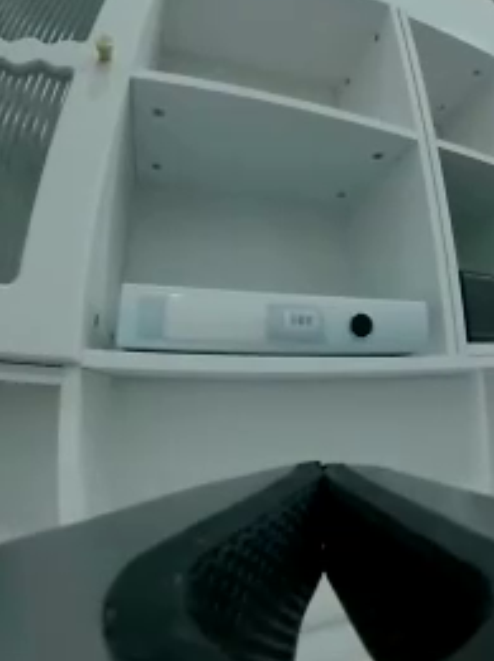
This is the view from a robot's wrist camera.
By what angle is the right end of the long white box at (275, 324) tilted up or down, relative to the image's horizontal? down by 2 degrees
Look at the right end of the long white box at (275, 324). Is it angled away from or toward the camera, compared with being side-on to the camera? away
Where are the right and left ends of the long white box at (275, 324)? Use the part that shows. (429, 327) and (118, 316)
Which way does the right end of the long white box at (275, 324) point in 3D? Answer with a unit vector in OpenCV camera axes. [0.98, 0.04, 0.17]
